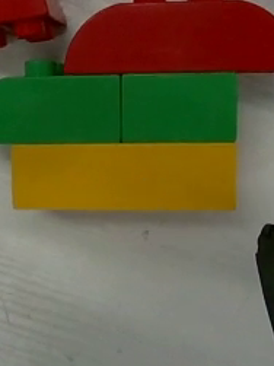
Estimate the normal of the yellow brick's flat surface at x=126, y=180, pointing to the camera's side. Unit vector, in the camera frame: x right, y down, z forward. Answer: x=-0.04, y=0.19, z=-0.98
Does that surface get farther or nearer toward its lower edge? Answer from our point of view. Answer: farther
